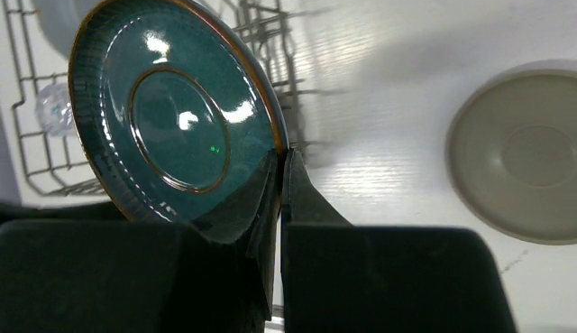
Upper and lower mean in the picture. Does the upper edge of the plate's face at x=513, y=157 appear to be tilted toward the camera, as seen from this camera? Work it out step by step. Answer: Normal (right, down, forward): (-0.50, 0.26, -0.82)
Result: yep
